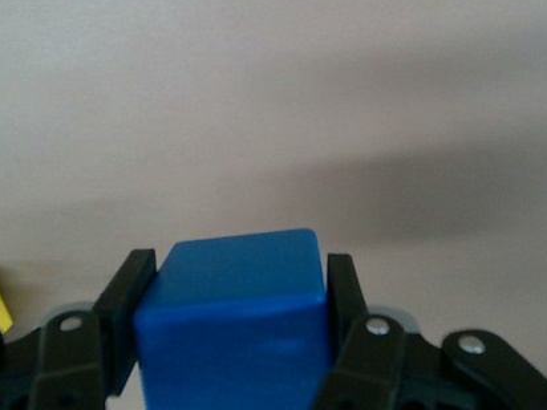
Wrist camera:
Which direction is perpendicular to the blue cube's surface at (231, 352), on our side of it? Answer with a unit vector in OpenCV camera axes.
(0.03, 0.35, -0.94)

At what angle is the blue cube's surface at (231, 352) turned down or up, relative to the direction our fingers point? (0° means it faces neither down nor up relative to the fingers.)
down by 2°

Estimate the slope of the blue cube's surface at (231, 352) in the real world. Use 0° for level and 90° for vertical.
5°

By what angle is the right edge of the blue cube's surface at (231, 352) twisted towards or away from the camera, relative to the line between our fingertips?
away by 2°

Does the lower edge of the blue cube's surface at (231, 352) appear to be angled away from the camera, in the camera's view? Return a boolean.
true

